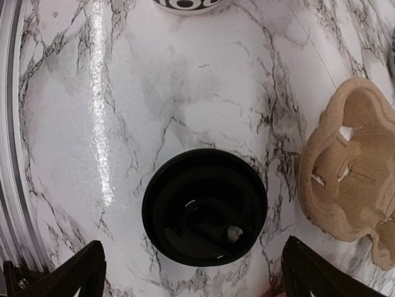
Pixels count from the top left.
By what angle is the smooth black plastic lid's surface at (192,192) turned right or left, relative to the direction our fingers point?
3 deg right

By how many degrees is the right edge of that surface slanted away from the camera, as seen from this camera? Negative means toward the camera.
3

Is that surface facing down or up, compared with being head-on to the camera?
down

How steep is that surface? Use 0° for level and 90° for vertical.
1 deg

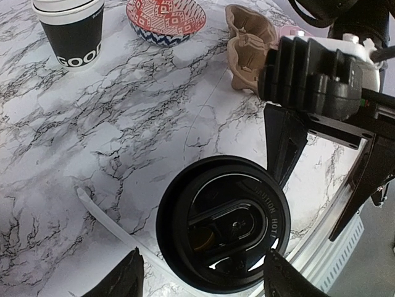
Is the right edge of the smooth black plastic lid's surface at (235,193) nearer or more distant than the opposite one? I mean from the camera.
more distant

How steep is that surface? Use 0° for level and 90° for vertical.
6 deg

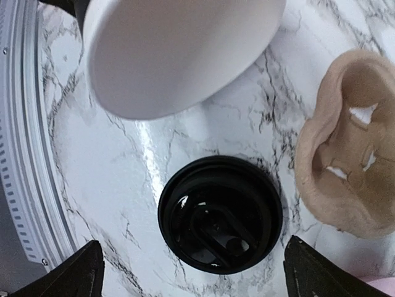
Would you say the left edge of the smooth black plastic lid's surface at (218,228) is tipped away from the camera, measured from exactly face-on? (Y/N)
Y

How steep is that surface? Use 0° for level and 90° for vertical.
6 deg

